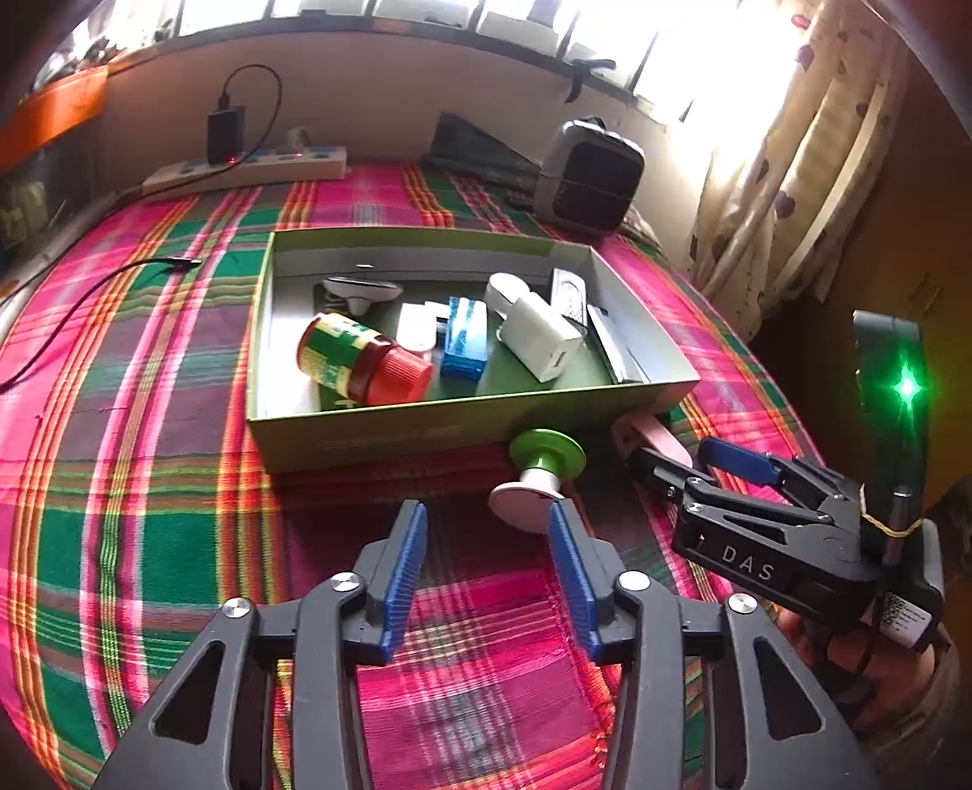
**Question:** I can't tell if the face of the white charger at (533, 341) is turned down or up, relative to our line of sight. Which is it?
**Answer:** Down

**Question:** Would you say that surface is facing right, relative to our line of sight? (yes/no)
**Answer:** No

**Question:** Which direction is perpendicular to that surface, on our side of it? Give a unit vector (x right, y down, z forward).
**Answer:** x=-0.74, y=0.26, z=-0.63

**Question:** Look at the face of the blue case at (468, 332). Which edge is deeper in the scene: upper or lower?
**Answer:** Upper

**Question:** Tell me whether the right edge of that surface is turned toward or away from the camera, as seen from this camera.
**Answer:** Away

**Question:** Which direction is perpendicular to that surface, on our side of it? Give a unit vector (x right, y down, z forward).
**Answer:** x=0.29, y=-0.62, z=-0.73

